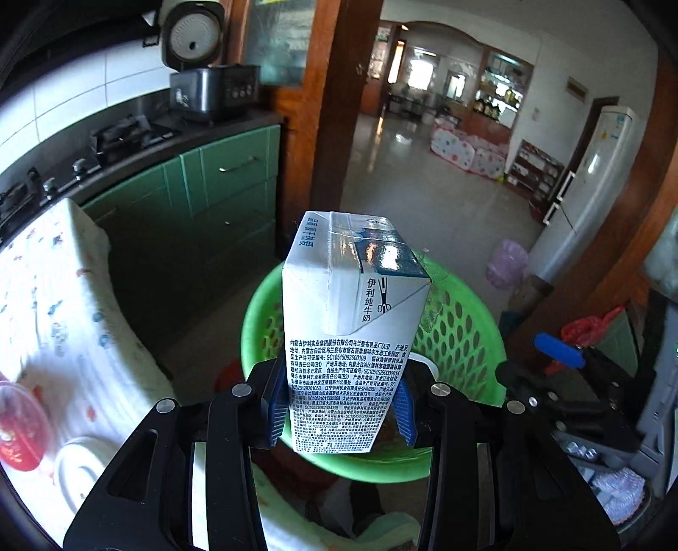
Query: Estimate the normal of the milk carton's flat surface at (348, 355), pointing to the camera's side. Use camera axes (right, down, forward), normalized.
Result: x=0.03, y=0.44, z=-0.90
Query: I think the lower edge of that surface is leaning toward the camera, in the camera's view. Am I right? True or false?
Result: False.
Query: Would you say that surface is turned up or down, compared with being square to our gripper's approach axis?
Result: Down.
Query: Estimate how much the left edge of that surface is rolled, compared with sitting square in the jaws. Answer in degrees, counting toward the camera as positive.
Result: 2
